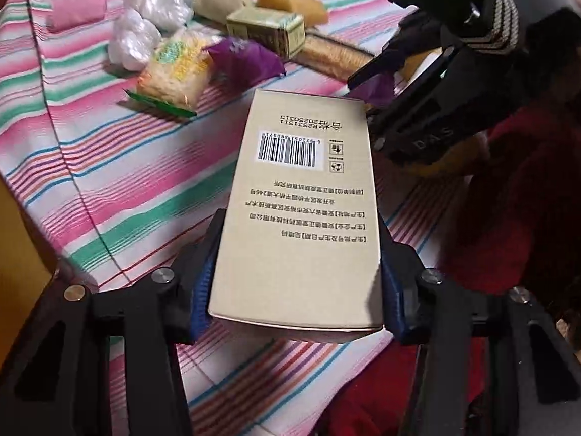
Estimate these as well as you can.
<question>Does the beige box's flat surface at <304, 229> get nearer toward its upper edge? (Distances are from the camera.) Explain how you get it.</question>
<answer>Normal (right, down, forward): x=0.06, y=-0.45, z=-0.89
Result: no</answer>
